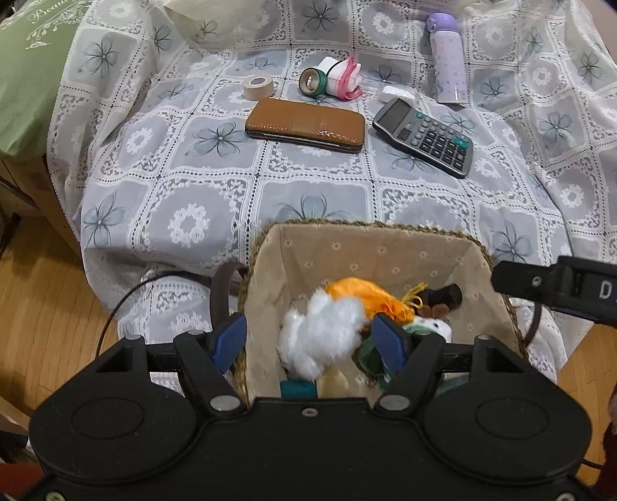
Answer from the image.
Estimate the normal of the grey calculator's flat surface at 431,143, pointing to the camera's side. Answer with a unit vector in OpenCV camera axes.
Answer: [0.08, -0.51, -0.86]
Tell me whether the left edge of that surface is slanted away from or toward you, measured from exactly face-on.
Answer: toward me
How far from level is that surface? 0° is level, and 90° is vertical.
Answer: 2°
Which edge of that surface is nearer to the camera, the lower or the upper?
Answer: the lower edge
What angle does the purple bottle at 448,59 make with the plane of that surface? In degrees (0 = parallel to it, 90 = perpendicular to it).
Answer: 55°
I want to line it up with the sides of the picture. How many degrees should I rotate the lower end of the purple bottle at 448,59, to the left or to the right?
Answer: turn it to the left by 8°
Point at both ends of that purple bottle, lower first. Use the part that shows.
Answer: 453,107 and 440,12
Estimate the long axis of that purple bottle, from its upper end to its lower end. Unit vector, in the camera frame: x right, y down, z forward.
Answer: [0.14, 0.88, 0.45]
